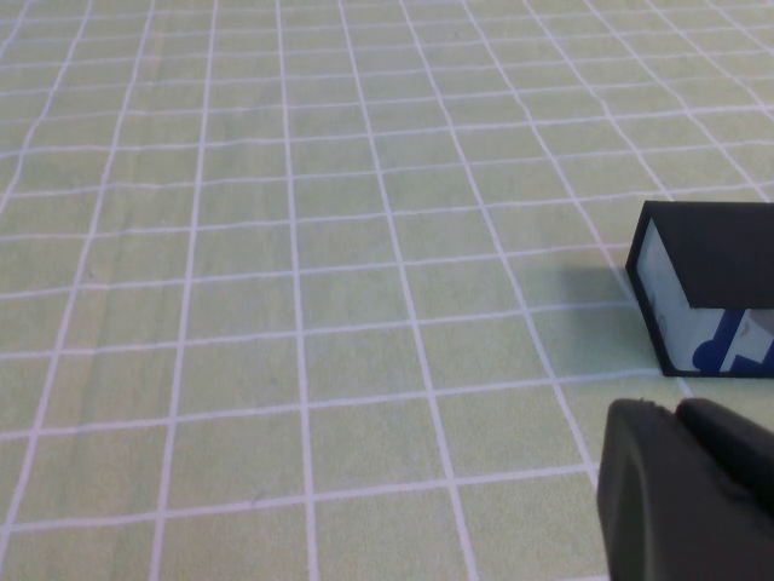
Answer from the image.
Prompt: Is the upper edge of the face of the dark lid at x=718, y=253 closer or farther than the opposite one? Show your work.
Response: Normal (right, down, forward): (0.00, -0.69, -0.72)
Result: Farther

